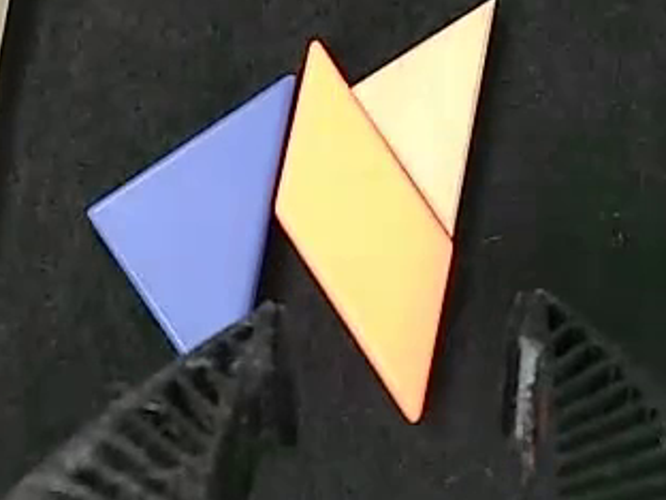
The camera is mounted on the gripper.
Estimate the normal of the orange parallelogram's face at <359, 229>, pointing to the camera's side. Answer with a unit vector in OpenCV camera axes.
(0.02, -0.07, -1.00)
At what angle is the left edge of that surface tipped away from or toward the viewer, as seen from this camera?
Toward by 3°.
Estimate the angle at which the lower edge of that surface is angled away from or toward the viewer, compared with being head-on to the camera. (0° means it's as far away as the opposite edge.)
Toward by 5°.
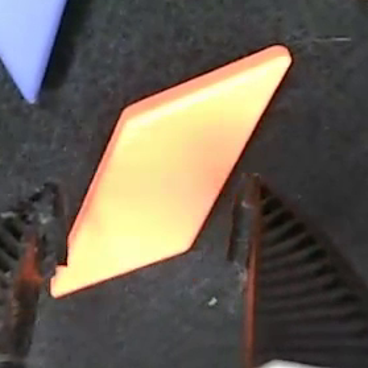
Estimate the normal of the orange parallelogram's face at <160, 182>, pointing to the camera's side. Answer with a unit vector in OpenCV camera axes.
(0.15, 0.54, -0.83)
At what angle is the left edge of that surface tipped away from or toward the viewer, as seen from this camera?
Toward by 8°.
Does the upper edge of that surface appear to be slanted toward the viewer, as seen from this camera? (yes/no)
Yes.
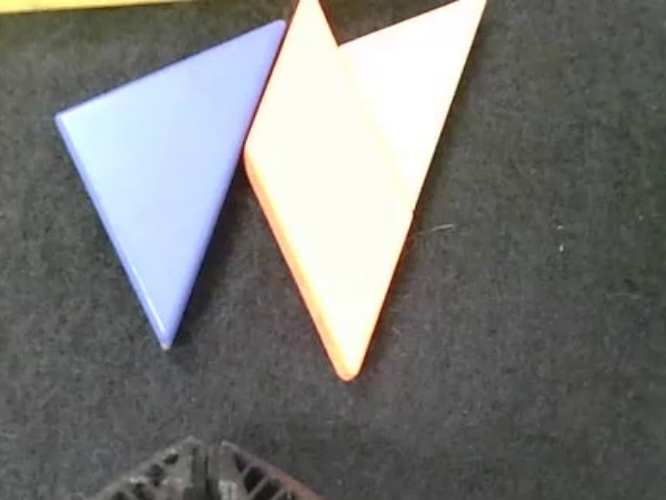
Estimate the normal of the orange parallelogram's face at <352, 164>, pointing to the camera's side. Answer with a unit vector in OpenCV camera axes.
(0.28, -0.20, -0.94)
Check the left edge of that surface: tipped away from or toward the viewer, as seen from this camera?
Toward.
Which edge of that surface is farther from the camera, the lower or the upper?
Upper.
